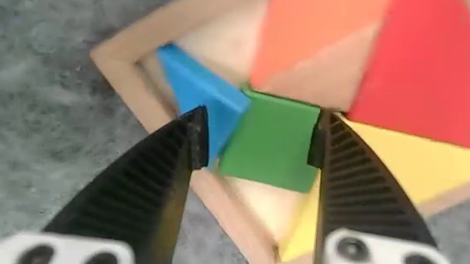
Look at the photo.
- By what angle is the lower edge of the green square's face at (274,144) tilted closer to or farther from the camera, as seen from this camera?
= Farther by 33 degrees
